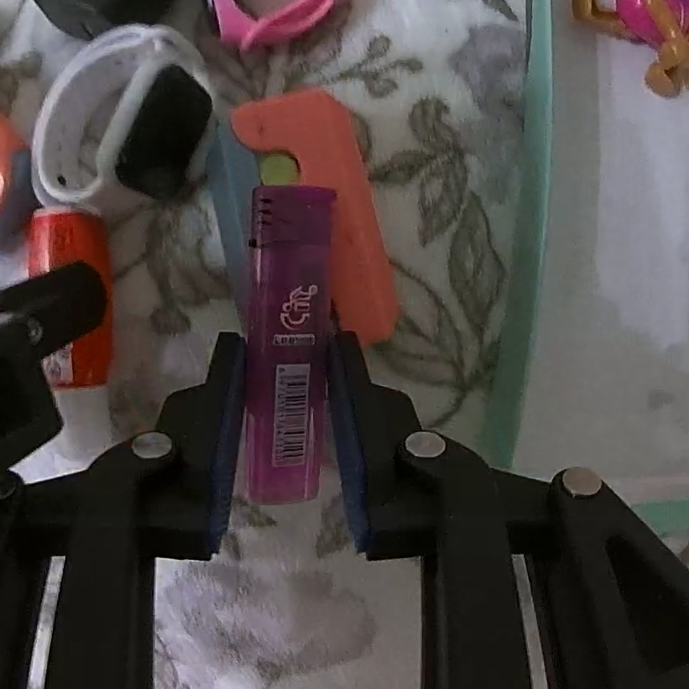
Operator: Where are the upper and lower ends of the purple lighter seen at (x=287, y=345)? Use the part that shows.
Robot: (x=291, y=185) and (x=282, y=503)
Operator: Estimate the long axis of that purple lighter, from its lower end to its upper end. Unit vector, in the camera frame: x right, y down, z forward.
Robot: x=0.04, y=-0.98, z=-0.20
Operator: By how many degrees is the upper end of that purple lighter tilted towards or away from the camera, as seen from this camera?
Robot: towards by 13 deg
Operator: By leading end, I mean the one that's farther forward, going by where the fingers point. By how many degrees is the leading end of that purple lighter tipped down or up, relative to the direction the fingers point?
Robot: up by 73 deg
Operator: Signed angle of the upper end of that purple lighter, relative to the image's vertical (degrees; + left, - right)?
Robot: -2
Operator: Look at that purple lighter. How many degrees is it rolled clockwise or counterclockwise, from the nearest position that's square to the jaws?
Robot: clockwise by 1 deg
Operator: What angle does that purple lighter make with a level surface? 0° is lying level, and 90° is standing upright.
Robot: 8 deg
